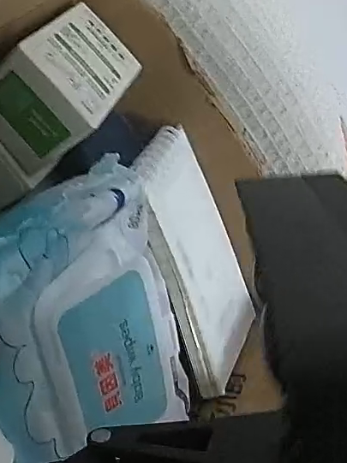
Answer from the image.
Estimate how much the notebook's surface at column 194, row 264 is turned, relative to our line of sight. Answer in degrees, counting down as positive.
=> -6
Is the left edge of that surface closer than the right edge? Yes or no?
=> yes
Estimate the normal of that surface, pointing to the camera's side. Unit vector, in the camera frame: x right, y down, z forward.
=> (0.83, -0.10, -0.55)
